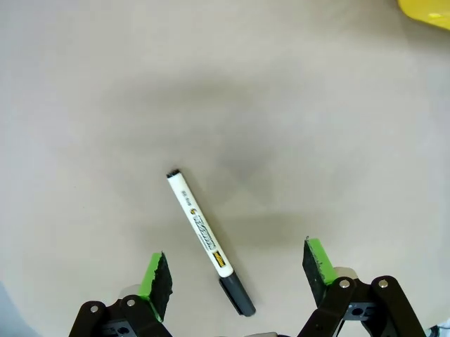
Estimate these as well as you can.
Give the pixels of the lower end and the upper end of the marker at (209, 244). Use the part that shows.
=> (249, 316) and (172, 171)
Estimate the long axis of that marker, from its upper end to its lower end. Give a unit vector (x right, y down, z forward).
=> [0.40, 0.90, 0.17]
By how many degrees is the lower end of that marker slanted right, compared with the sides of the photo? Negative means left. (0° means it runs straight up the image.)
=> 28
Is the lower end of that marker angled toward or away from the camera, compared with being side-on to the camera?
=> Away.
